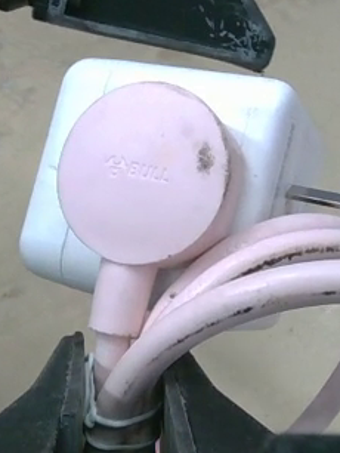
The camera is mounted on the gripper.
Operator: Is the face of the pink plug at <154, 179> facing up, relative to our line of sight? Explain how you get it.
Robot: Normal (right, down, forward): x=-0.21, y=-0.18, z=-0.96
Result: yes
